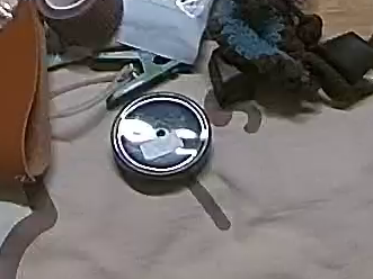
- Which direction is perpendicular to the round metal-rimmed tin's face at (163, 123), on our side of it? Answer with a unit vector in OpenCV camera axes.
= x=-0.02, y=-0.33, z=-0.94
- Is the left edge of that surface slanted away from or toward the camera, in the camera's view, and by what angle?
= 3° away from the camera
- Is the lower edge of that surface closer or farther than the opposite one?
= closer
